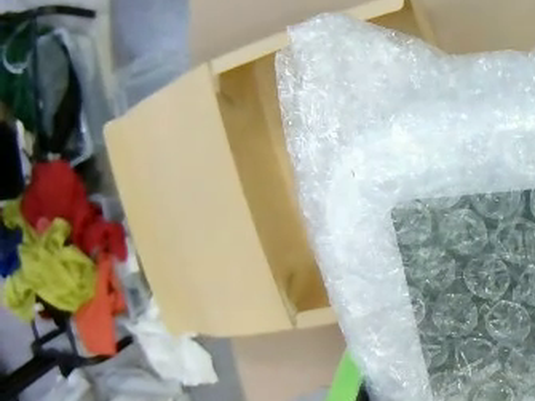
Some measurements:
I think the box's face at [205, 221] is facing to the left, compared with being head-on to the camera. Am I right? Yes
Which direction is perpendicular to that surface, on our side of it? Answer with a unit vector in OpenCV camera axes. x=-0.64, y=0.25, z=-0.73
